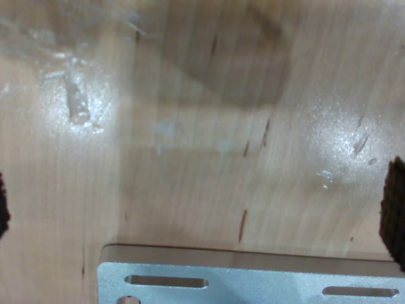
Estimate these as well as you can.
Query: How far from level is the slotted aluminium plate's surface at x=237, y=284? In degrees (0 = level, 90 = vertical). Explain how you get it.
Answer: Normal (right, down, forward): (0.03, 0.56, -0.83)
Up: (0.02, 0.55, -0.84)
Result: 1°
